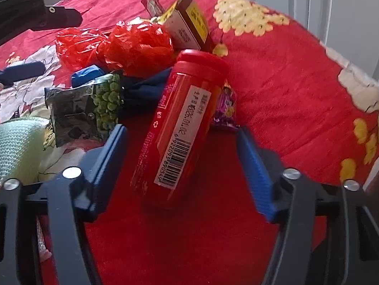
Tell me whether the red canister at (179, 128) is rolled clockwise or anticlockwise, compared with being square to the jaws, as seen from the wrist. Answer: Clockwise.
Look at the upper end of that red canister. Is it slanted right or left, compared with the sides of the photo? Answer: Right.
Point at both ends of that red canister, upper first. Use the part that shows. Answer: (203, 51) and (153, 203)
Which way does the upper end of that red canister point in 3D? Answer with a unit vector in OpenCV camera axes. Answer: [0.30, -0.95, -0.02]
